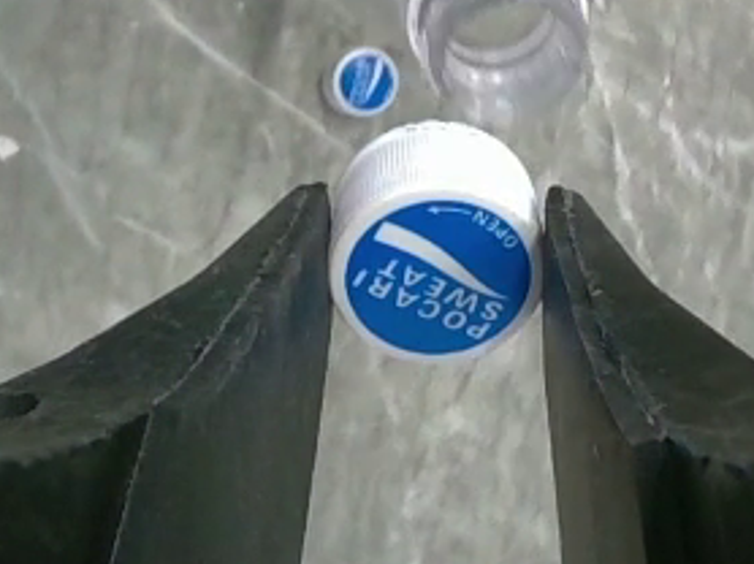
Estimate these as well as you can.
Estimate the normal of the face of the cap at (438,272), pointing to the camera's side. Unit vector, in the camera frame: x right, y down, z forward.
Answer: x=-0.03, y=0.53, z=-0.85
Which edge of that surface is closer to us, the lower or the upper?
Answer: upper
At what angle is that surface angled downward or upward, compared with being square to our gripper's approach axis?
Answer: up by 28°
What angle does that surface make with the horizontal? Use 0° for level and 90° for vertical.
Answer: 27°
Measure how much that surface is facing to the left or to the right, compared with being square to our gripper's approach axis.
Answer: right by 4°
